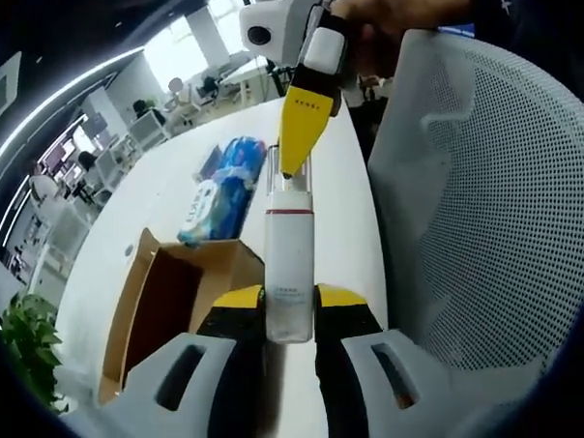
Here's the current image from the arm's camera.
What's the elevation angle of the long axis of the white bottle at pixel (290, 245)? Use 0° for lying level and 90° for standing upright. 33°
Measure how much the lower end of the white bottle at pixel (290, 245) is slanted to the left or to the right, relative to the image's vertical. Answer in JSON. {"direction": "left", "degrees": 1}
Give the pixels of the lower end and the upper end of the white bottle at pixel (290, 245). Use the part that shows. (288, 342) and (290, 146)
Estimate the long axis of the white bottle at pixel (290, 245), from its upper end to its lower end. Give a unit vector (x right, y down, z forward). (-0.01, 1.00, -0.06)
